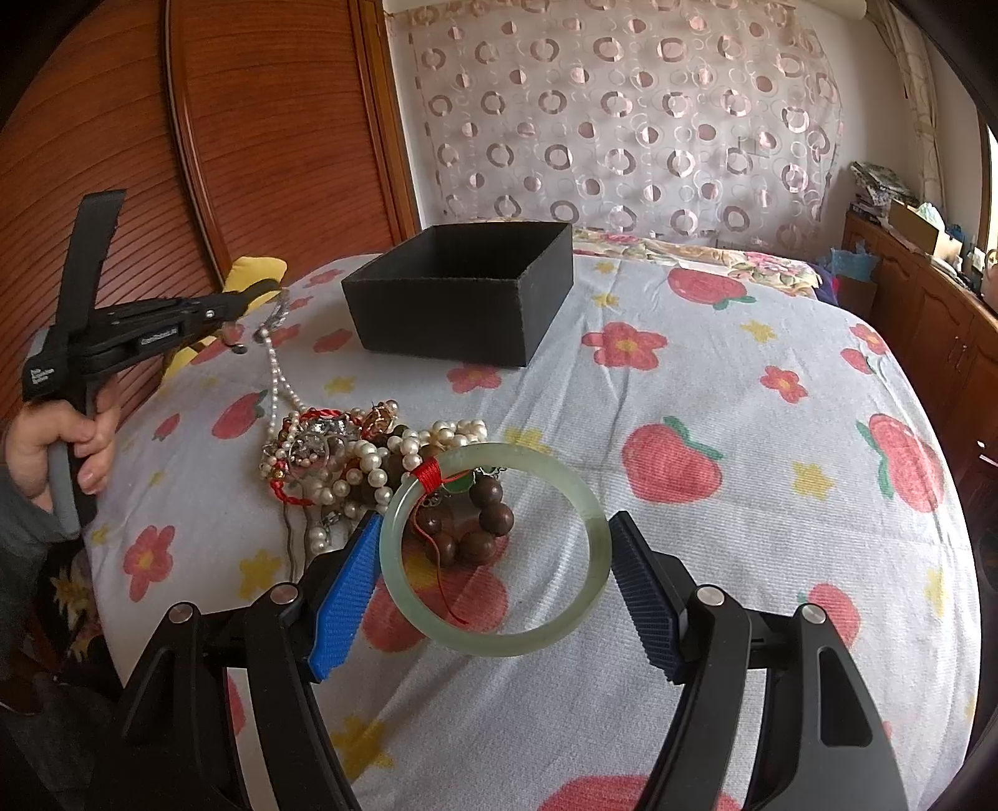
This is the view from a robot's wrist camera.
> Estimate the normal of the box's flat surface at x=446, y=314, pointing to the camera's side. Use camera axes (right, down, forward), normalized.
(-0.36, 0.65, -0.67)
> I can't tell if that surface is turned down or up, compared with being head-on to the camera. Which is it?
Down.
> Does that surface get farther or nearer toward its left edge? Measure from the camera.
Farther.
